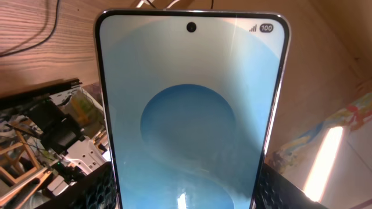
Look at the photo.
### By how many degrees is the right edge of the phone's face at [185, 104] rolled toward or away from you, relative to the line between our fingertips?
1 degree toward

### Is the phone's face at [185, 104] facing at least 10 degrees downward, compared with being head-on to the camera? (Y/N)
Y

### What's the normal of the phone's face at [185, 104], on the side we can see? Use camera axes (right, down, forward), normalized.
(-0.02, 0.33, -0.94)

